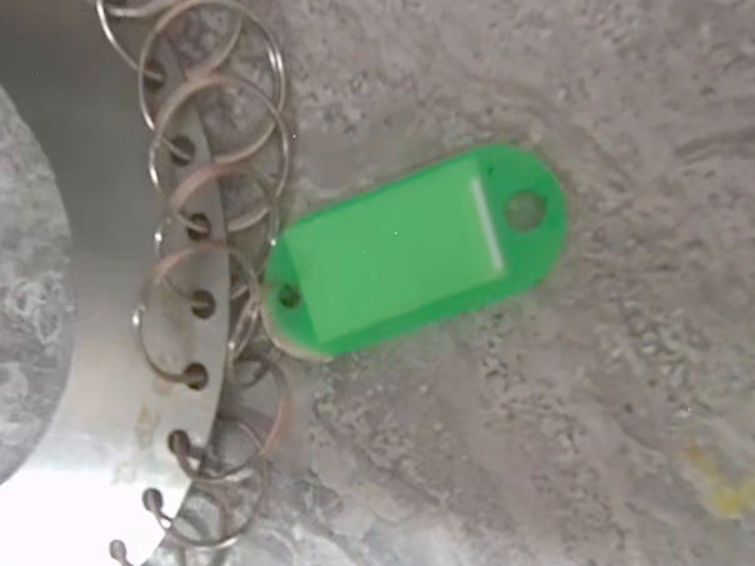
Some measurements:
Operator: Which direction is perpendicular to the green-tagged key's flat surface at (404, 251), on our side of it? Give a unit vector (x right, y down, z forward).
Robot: (-0.06, 0.03, -1.00)
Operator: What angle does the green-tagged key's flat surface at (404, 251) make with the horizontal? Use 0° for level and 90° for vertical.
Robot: 3 degrees.
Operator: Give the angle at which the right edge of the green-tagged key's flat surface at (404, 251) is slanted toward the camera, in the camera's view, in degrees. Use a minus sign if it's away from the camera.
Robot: 2
